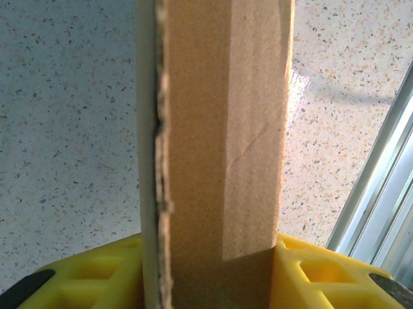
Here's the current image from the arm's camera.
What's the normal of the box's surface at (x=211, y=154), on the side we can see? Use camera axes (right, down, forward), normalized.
x=0.26, y=0.16, z=-0.95
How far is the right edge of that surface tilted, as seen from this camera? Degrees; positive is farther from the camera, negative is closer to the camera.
16
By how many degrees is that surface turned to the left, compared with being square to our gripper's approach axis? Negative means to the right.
-17
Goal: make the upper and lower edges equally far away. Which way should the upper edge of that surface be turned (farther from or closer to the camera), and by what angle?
turn it 10° farther from the camera
